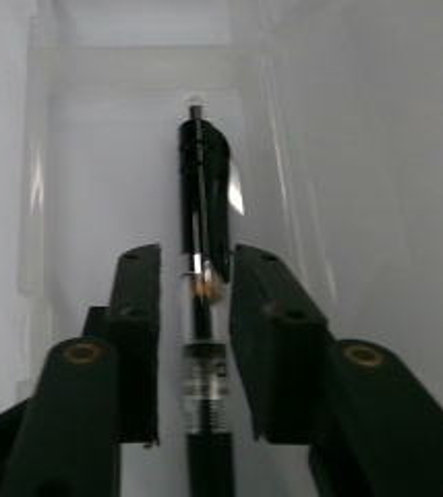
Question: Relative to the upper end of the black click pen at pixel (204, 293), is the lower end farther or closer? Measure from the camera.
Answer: closer

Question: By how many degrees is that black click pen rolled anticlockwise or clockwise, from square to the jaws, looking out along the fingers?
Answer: 2 degrees clockwise

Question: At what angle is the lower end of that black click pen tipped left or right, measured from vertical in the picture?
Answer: 0 degrees

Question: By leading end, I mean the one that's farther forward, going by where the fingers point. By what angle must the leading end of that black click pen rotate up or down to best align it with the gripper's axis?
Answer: turn it 54 degrees down

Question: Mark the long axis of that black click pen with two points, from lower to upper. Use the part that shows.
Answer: (204, 496) and (204, 106)

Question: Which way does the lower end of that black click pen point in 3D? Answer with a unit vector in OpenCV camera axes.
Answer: x=0.01, y=0.95, z=-0.32

